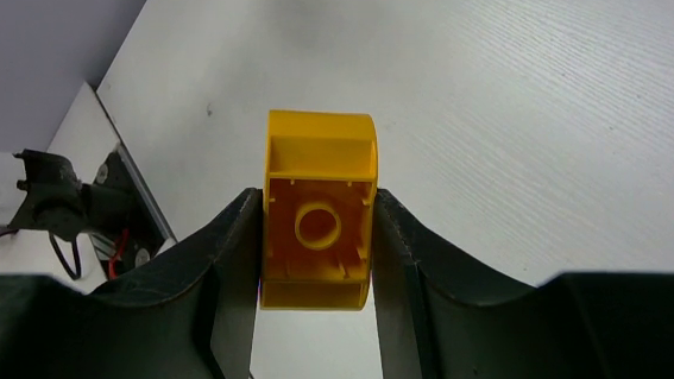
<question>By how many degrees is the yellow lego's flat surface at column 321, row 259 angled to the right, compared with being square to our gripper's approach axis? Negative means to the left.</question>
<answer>5</answer>
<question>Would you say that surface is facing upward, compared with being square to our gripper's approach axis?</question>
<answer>yes</answer>
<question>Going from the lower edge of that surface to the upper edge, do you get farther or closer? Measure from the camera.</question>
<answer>closer</answer>
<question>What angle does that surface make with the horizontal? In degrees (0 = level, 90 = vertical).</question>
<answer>47 degrees</answer>
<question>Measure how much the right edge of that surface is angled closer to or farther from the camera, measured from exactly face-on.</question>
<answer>4 degrees farther</answer>
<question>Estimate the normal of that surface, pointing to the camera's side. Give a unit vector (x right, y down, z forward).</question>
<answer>[0.10, 0.27, -0.96]</answer>
